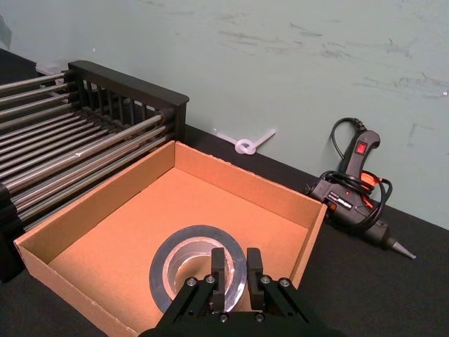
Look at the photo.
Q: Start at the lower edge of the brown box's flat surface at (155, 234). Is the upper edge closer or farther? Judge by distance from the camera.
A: farther
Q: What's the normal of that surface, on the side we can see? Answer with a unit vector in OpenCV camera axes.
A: (0.13, -0.80, -0.58)
